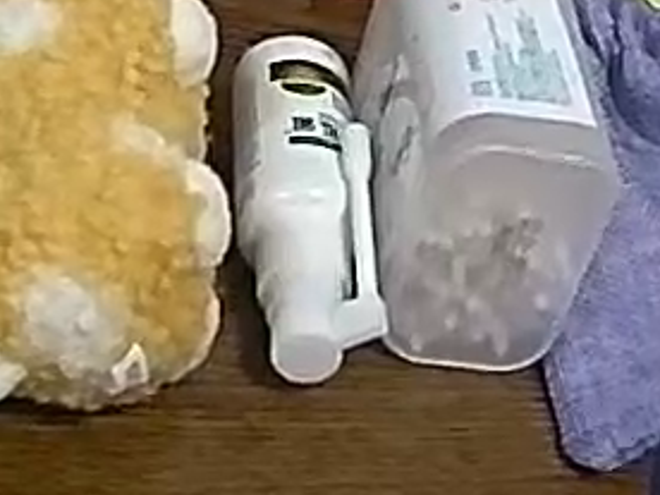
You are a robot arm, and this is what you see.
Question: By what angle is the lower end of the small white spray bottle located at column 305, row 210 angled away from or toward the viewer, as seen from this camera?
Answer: toward the viewer by 43 degrees

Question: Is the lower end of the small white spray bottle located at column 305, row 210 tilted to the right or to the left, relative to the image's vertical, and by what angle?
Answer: to the right by 7 degrees

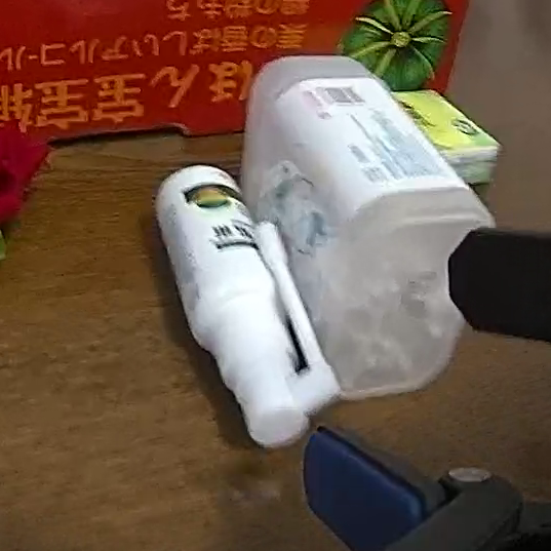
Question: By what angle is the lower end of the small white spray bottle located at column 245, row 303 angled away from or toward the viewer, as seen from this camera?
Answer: toward the viewer by 38 degrees

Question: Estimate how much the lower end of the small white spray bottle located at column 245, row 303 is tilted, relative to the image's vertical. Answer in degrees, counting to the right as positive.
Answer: 23

